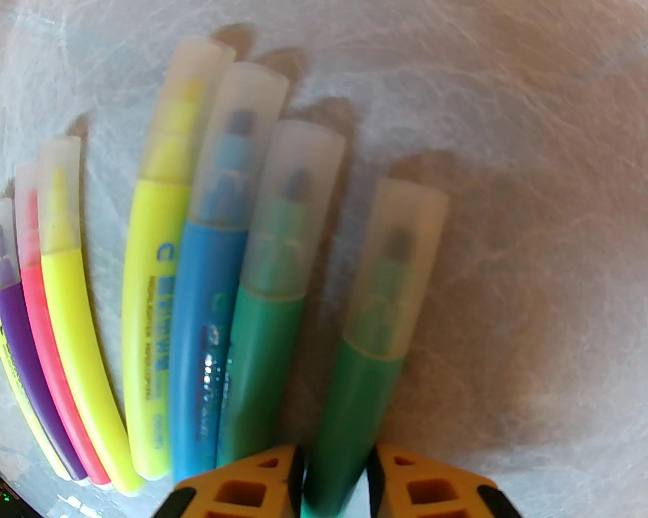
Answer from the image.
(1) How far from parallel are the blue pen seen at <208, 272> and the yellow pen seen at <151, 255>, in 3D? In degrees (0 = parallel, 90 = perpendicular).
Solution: 3°
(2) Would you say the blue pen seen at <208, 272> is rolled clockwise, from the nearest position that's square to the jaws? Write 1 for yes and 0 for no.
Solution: 1
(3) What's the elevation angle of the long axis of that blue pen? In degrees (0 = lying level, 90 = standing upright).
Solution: 6°
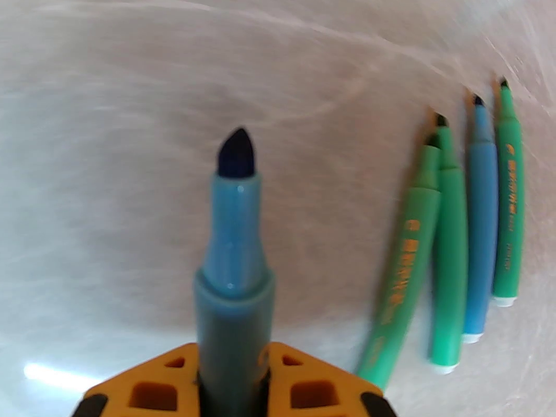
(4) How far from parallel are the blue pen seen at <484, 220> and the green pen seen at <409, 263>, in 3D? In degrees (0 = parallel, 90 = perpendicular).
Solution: 11°
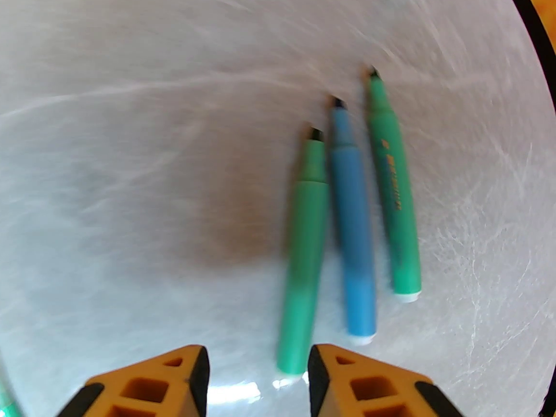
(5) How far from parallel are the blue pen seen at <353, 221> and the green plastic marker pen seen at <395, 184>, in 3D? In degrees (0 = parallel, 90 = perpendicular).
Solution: 2°
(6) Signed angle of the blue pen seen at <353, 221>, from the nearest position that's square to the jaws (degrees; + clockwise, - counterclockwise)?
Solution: -7
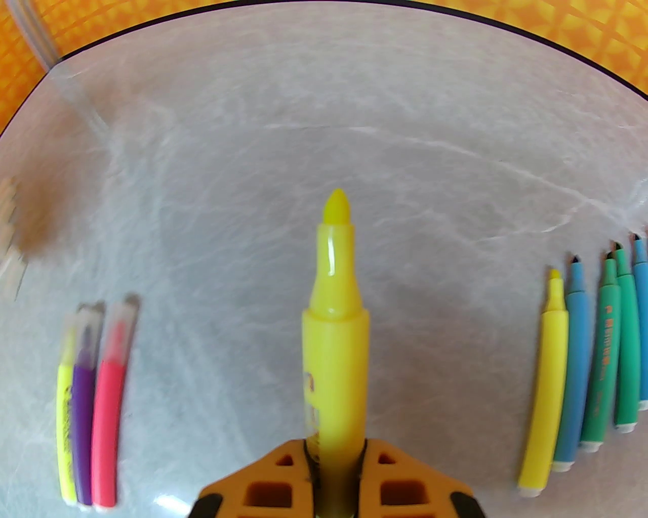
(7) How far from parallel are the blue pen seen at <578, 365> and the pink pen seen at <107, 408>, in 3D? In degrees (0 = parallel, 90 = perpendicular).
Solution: 7°
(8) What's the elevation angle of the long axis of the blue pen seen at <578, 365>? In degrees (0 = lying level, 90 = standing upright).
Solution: 2°
